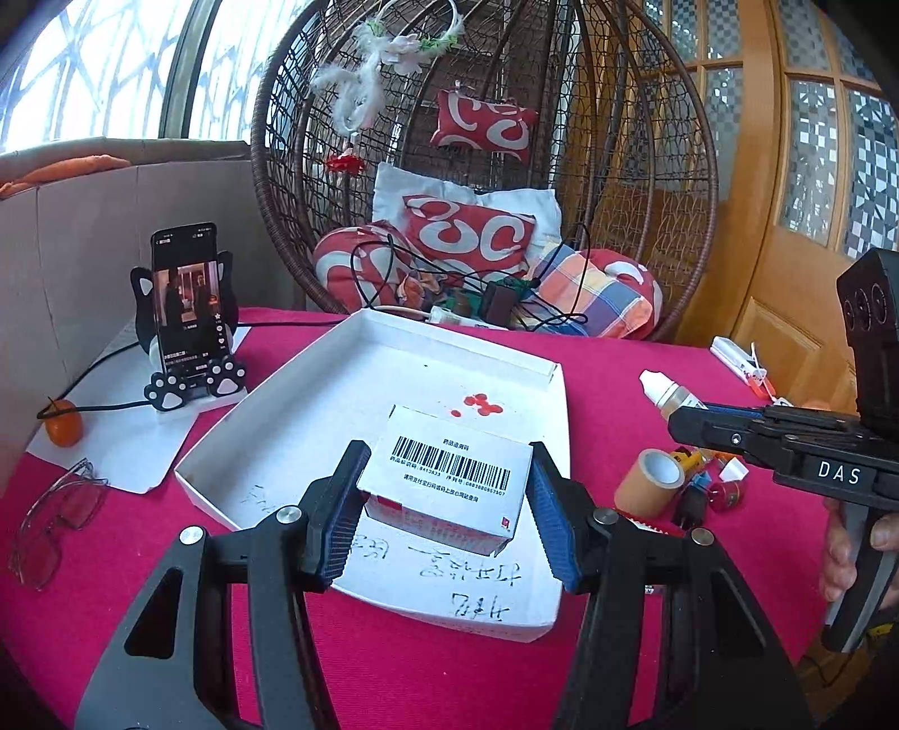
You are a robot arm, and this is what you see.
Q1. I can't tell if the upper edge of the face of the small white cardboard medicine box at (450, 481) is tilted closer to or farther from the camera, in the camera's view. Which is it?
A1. Farther from the camera

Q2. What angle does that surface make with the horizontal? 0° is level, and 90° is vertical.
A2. 19°

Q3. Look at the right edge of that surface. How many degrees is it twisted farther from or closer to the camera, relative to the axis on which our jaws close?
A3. Farther from the camera by 5°

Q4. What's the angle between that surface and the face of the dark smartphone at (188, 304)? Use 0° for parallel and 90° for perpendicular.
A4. 43°

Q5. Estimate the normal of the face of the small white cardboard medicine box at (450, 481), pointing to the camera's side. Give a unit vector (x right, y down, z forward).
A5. (0.11, -0.63, -0.77)

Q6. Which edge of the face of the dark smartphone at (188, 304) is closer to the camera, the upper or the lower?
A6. The lower edge

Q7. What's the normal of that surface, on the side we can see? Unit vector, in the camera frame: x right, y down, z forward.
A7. (0.62, -0.08, -0.78)

